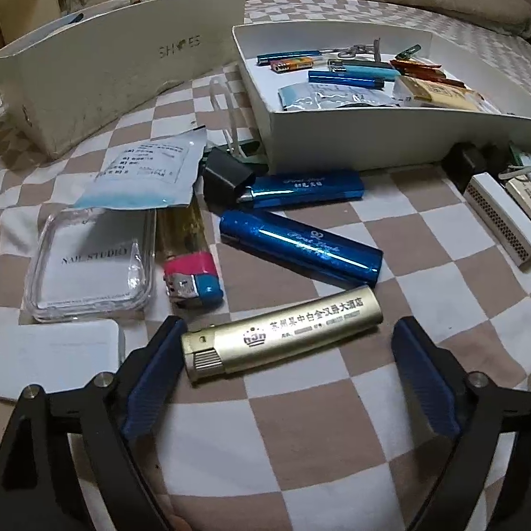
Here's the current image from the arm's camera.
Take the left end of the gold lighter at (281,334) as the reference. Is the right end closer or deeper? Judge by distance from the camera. deeper
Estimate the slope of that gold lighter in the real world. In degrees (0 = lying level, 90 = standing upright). 1 degree
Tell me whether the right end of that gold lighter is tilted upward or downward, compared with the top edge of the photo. up
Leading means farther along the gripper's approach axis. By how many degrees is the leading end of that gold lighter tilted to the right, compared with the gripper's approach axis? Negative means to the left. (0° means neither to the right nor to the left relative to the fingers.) 73
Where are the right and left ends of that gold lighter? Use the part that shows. (378,302) and (183,359)
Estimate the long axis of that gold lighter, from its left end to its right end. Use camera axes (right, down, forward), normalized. (0.96, -0.23, 0.16)
